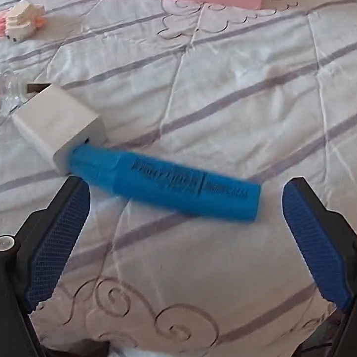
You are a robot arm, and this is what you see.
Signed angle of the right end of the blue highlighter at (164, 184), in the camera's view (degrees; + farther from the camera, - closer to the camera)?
-12

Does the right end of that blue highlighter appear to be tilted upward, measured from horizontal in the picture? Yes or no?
No.

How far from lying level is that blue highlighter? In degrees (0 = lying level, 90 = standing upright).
1 degree.

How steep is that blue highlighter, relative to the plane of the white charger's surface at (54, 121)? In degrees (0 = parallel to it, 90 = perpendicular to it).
0 degrees.

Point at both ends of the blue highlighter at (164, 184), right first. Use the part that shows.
(258, 207) and (71, 156)

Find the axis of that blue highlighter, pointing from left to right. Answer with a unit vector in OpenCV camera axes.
[0.96, 0.25, -0.16]

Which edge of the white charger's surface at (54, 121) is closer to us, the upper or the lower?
Lower.

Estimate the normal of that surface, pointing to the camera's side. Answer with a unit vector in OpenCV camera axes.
[-0.01, -0.50, -0.87]

